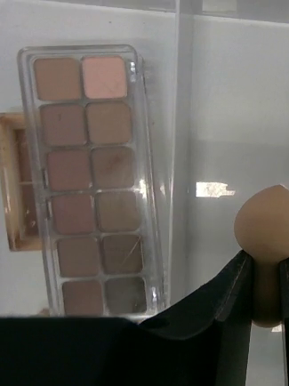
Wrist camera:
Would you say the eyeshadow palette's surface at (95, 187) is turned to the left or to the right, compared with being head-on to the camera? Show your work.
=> Normal (right, down, forward): (-0.36, 0.02, -0.93)
Result: Left
